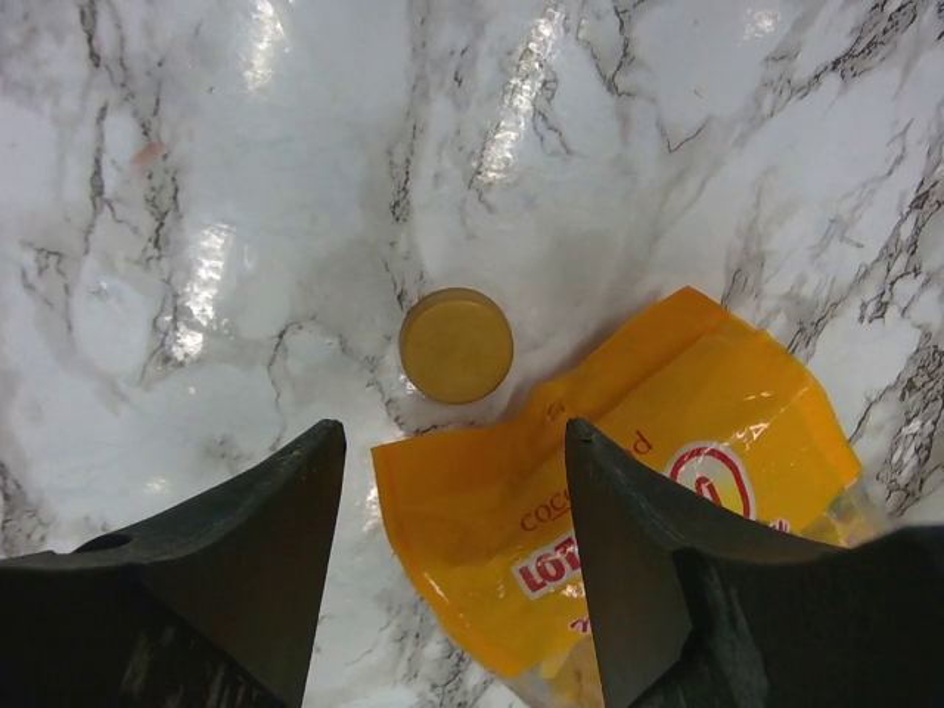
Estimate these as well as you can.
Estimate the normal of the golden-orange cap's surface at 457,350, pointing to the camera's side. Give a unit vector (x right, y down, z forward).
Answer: (0.08, 0.27, -0.96)
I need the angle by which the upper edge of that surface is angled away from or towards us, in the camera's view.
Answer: Towards us by 15 degrees
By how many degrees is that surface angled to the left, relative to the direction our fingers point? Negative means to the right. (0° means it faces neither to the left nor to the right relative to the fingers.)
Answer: -6
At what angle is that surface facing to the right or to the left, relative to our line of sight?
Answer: To the right by 3 degrees
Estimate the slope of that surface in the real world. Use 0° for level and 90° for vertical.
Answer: 1 degree
